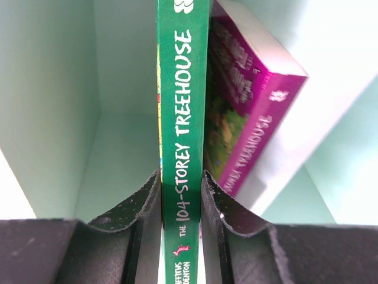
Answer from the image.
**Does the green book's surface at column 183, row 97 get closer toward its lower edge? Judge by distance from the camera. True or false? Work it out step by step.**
Normal (right, down, forward): (0.11, 0.37, -0.92)
Result: false

